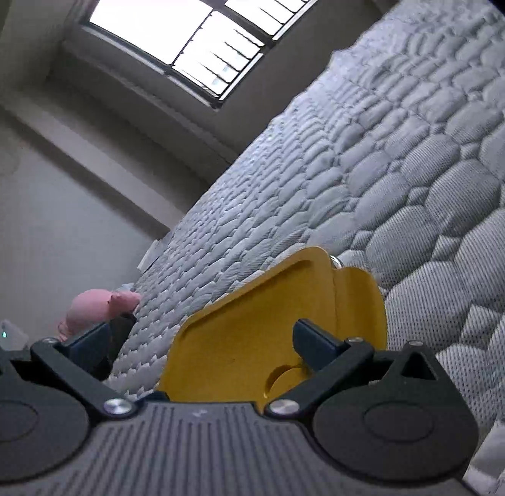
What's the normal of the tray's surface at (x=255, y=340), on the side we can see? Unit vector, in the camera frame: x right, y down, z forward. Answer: (-0.70, -0.57, -0.42)
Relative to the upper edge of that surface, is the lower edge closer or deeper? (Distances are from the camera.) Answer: Closer.
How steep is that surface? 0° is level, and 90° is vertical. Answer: 4 deg.
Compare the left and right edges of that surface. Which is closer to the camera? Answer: The right edge.
